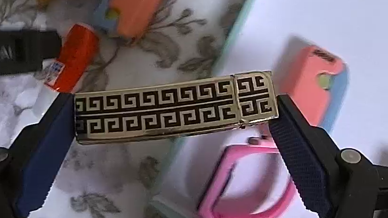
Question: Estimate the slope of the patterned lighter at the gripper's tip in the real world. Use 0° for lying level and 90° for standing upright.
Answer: 1 degree

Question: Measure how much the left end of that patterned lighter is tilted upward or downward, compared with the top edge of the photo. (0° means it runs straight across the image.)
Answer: 7 degrees down

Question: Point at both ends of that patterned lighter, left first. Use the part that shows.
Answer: (73, 121) and (276, 94)

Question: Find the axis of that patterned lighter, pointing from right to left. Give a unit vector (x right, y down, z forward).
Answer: (-0.99, 0.14, -0.01)

